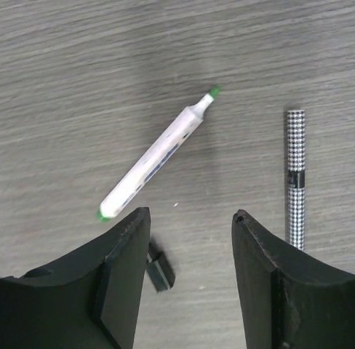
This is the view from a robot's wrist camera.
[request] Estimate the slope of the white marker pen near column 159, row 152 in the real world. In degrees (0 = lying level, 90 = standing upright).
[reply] 1 degree
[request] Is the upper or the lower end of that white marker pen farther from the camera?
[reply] the lower end
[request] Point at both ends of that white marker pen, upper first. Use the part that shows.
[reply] column 217, row 85 and column 99, row 220
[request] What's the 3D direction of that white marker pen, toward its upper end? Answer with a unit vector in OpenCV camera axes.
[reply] [0.65, -0.71, -0.27]
